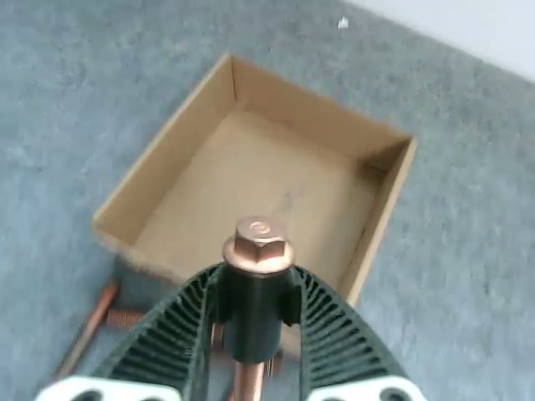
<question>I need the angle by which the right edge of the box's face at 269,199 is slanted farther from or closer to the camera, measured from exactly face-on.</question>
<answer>farther from the camera by 4 degrees</answer>
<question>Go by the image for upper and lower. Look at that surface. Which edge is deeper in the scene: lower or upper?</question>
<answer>the upper edge</answer>
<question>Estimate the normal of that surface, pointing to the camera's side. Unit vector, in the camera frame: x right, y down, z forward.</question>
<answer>(0.05, -0.42, -0.90)</answer>
